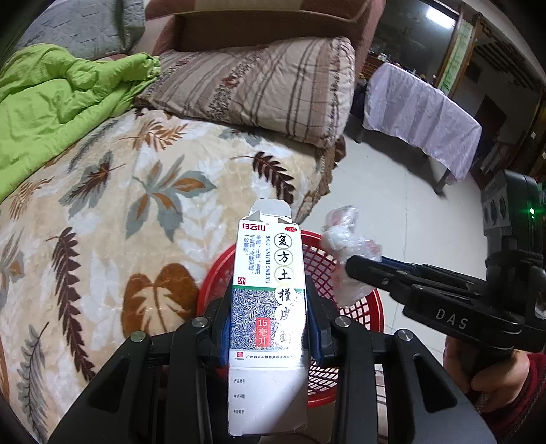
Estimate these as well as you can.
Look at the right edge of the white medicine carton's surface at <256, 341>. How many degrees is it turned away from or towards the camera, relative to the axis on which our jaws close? 9 deg away from the camera.
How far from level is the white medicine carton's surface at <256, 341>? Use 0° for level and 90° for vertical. 4 deg.
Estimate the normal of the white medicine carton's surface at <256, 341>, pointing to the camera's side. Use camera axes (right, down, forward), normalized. x=0.18, y=-0.58, z=-0.79
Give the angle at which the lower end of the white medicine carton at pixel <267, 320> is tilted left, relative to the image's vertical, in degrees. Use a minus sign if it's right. 2
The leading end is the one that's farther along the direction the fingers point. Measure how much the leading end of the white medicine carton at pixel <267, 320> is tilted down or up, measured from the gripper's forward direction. 40 deg up.
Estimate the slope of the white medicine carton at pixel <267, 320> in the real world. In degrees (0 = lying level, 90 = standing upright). 4 deg.
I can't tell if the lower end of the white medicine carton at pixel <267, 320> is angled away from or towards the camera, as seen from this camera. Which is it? Towards the camera.
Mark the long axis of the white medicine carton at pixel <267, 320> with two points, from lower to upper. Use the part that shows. <264, 438> and <271, 199>
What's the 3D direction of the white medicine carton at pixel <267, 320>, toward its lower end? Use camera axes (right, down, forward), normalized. x=-0.02, y=0.80, z=-0.60
